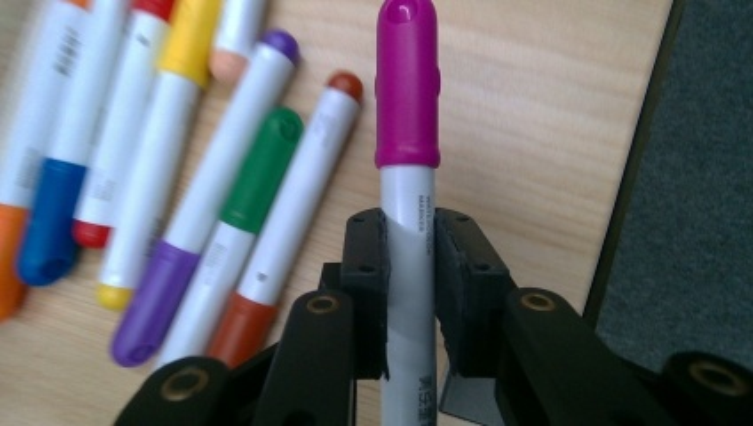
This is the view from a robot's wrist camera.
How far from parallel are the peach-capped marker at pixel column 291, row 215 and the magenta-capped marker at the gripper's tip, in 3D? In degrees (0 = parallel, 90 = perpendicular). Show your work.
Ends: upper column 350, row 73; lower column 229, row 366
Axis, lower to upper (right, down, forward): [0.37, -0.93, 0.08]
Other ends: upper column 412, row 0; lower column 408, row 168
Other axis, lower to upper: [0.02, -1.00, -0.02]
Result: 21°
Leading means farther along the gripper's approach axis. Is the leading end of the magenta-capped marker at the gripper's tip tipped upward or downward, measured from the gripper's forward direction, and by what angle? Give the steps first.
Ends: upper column 412, row 0; lower column 408, row 168
Axis, lower to upper (right, down, forward): [0.02, -1.00, -0.02]
Fingers: [-0.01, -0.31, 0.95]
Result: upward by 73°
